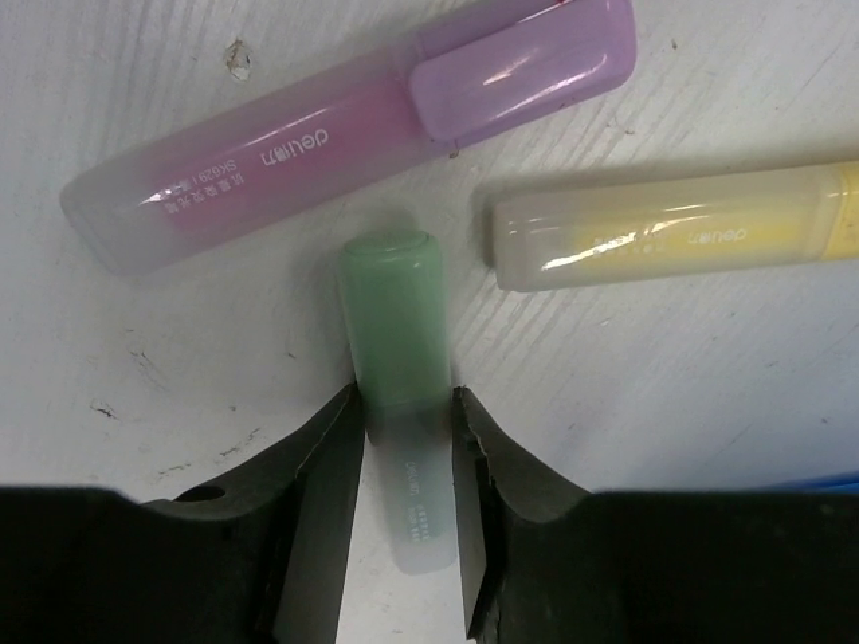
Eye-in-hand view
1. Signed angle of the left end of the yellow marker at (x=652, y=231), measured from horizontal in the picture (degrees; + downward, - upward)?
7
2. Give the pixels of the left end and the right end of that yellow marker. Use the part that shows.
(x=491, y=252) and (x=858, y=205)
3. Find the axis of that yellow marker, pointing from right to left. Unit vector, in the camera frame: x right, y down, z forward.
[-0.99, 0.13, 0.03]
